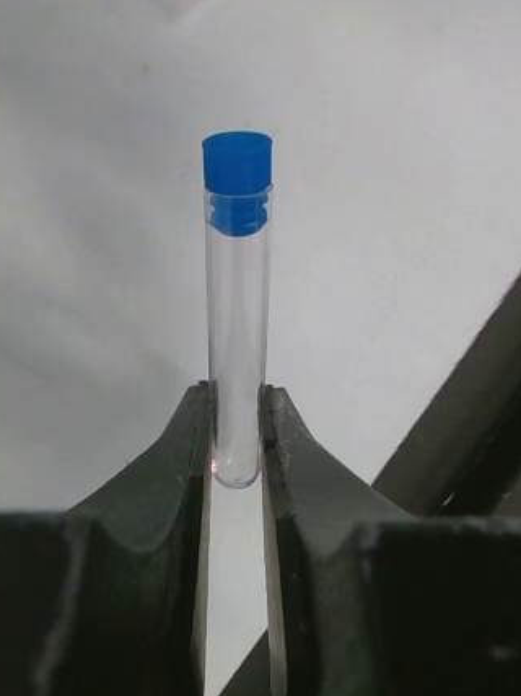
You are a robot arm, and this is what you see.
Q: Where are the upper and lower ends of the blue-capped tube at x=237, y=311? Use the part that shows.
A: x=238, y=132 and x=236, y=488
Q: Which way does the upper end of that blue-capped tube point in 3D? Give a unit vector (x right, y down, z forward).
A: x=0.03, y=-0.81, z=-0.58
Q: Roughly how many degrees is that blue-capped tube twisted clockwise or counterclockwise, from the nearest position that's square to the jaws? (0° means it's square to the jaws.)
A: 1 deg clockwise
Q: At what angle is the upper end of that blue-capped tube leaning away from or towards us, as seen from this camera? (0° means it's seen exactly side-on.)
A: 35 deg towards us
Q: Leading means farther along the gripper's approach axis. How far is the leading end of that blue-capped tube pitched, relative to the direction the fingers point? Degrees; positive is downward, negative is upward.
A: -73
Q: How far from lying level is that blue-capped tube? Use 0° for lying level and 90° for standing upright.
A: 24 deg
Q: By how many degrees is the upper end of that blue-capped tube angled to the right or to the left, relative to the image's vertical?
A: 0 deg
